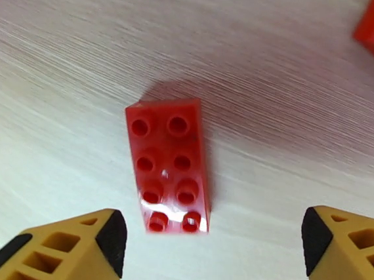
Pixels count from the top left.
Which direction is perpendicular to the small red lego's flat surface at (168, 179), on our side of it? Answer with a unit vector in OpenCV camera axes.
(-0.14, 0.28, -0.95)
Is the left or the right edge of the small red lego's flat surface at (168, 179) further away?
The left edge.
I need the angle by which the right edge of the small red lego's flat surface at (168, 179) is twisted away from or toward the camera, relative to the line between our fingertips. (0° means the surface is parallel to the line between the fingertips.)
Toward the camera by 3 degrees.
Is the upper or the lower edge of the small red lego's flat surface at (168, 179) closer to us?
The upper edge.
